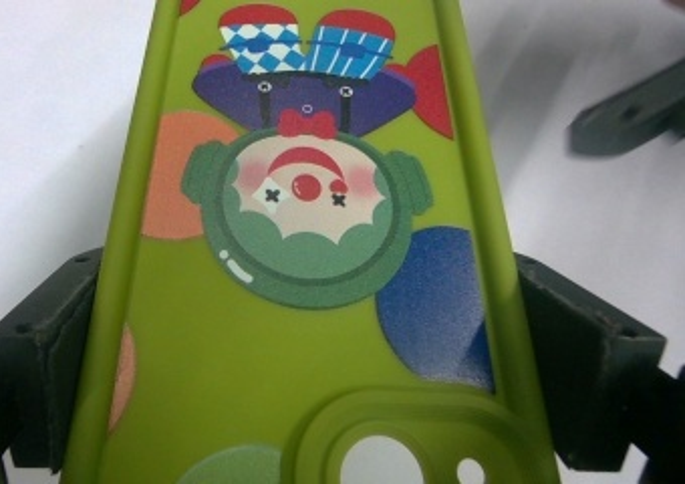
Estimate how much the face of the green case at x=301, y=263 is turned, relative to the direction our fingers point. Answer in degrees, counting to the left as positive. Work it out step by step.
Normal (right, down, forward): x=0.17, y=-0.37, z=-0.91
Fingers: x=-0.18, y=-0.30, z=0.94
Result: 0
